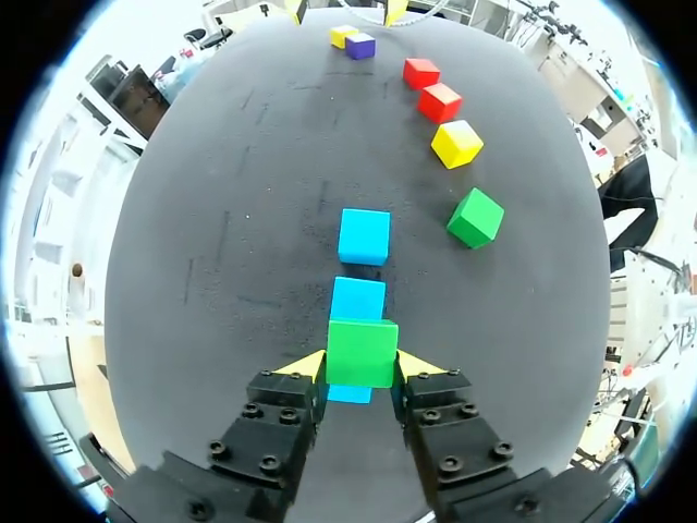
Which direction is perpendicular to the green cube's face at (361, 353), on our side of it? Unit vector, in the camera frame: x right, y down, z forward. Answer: [-0.04, -0.26, -0.97]
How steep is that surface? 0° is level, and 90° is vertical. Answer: 5°
